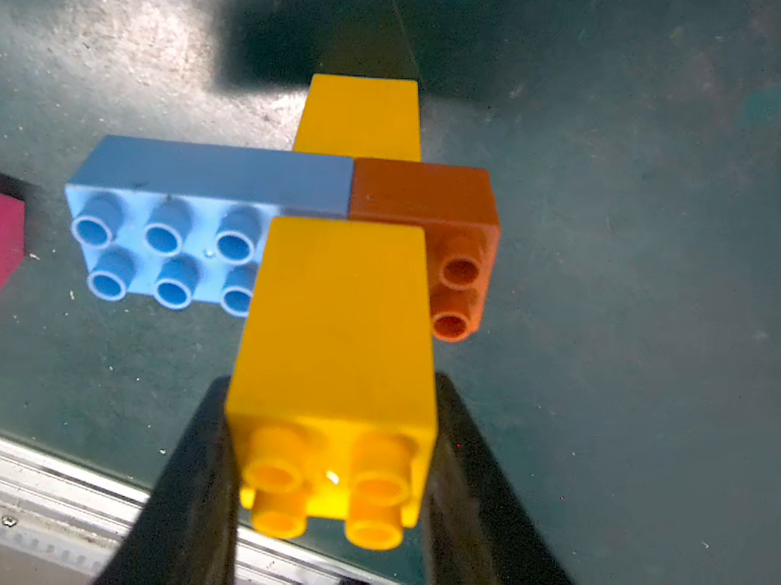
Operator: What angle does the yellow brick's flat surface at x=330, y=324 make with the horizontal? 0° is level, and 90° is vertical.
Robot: 83 degrees
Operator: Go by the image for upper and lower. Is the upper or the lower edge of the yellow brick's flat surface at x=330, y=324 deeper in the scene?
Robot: upper
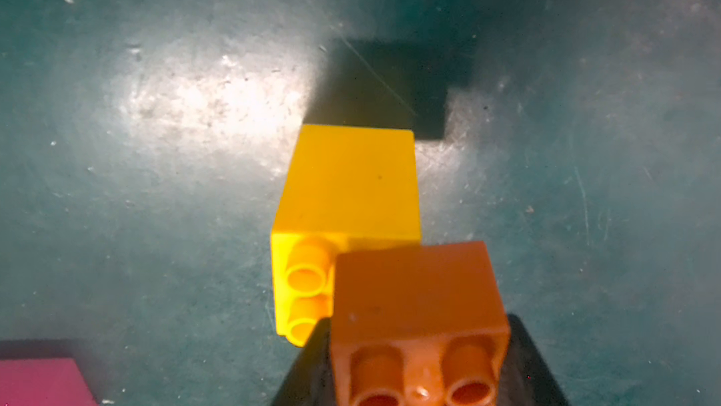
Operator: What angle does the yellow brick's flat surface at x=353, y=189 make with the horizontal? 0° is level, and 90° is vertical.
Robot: 88 degrees
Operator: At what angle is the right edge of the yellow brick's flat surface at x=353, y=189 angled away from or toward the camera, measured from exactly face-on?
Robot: 4 degrees away
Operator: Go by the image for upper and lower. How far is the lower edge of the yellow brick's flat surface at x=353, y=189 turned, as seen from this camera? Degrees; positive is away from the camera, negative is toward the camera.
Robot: -48
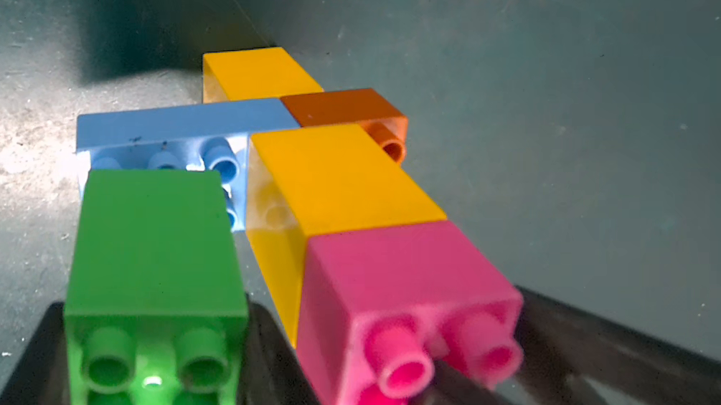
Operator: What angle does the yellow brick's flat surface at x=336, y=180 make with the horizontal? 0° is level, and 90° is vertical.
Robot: 80 degrees
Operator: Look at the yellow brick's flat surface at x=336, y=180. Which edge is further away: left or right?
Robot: right
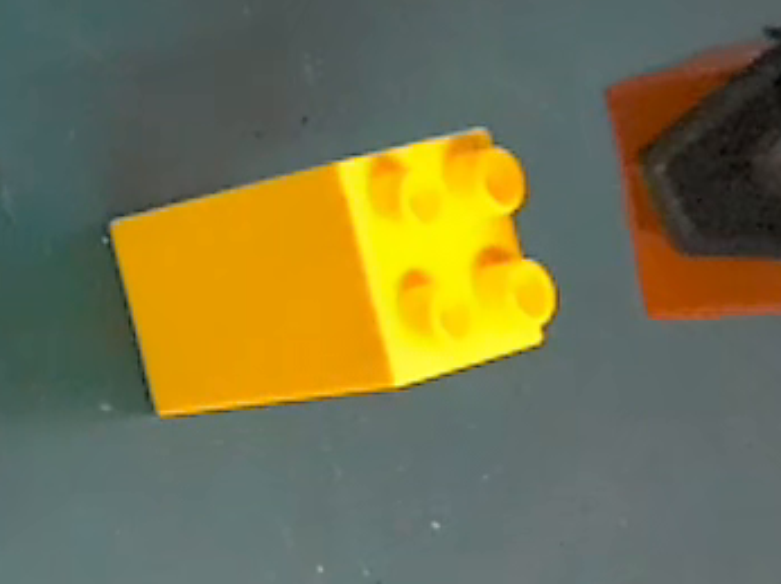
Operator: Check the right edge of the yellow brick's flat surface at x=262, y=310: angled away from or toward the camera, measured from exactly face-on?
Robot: toward
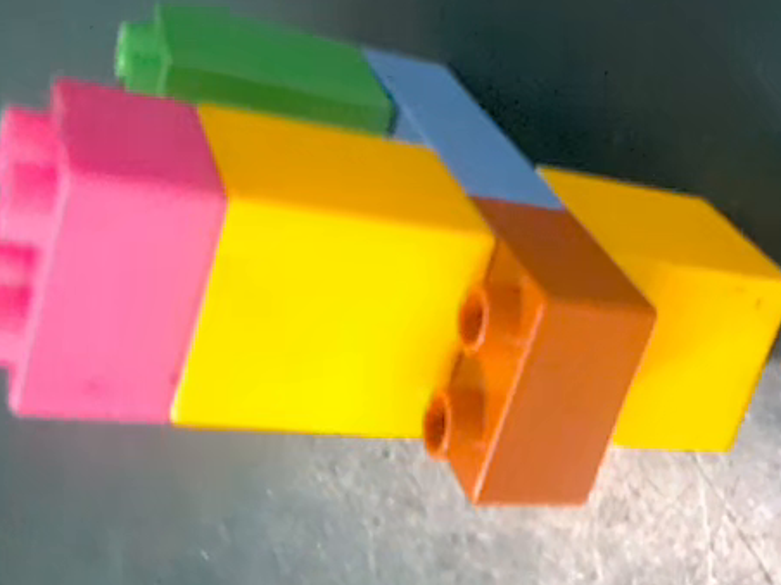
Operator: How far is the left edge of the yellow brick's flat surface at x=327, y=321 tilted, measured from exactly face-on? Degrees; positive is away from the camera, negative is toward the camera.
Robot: -14
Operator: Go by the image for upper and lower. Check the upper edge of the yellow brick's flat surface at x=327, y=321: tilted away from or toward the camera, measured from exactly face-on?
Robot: toward
